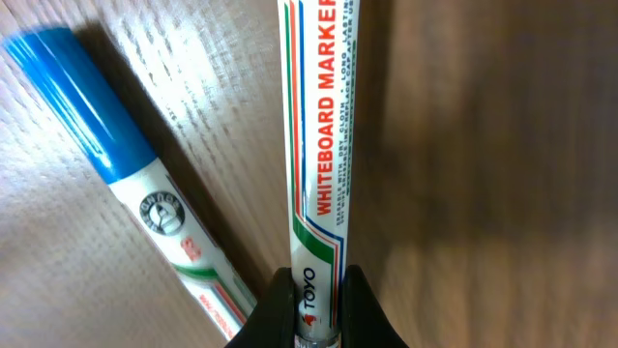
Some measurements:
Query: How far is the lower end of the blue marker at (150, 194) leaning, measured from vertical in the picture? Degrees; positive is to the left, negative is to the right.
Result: -36
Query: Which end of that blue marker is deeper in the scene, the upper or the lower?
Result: lower
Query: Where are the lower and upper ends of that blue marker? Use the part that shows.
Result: (244, 326) and (33, 30)
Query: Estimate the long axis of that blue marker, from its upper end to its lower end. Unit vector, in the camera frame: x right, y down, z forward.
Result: (0.41, 0.84, 0.35)
